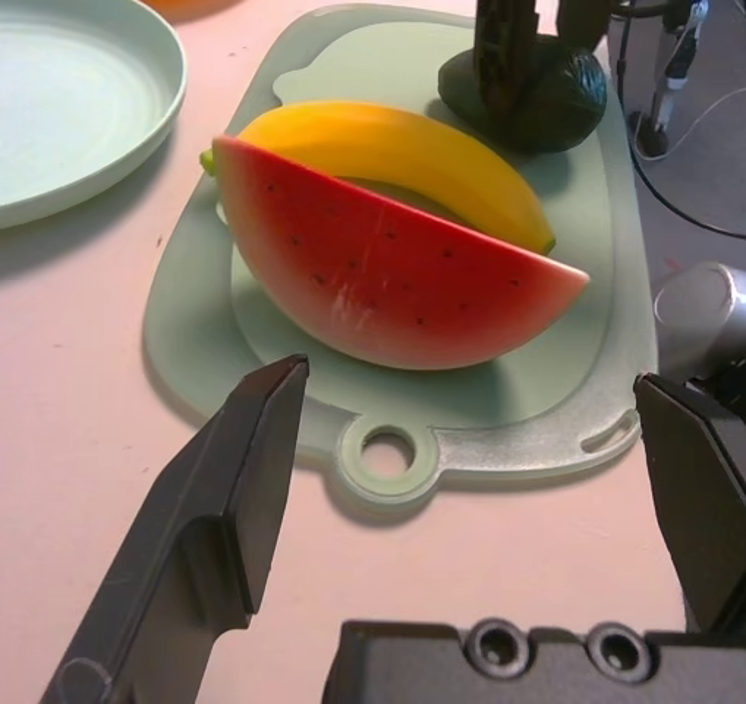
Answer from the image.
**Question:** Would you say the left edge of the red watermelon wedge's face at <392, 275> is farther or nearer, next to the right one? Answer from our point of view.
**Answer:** Farther.

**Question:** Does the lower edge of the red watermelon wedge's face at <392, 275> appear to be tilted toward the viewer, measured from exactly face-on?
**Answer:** No.

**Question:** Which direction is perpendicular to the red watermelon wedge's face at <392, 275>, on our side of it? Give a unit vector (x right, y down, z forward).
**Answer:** x=-0.28, y=0.43, z=-0.86

